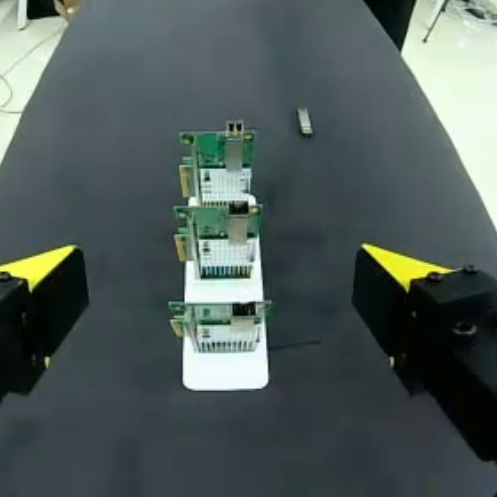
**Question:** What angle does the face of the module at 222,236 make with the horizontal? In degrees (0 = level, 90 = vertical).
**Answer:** 86°.

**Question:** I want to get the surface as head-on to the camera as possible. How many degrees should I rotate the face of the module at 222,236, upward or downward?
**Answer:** Turn it up by 58°.

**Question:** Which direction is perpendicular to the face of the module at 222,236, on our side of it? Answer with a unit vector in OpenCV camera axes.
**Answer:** (-0.01, 0.86, -0.50)

